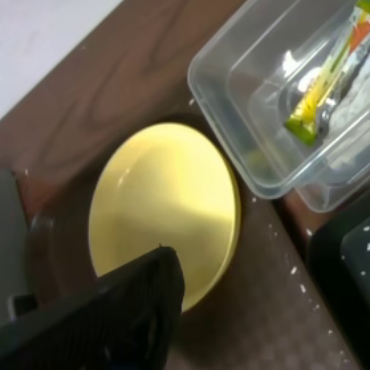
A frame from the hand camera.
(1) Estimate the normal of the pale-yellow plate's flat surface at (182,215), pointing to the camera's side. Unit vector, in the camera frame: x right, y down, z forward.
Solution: (-0.71, -0.05, -0.70)
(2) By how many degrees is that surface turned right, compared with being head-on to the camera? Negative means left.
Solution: -45
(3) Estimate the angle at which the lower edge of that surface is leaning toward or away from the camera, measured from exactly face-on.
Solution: 0 deg
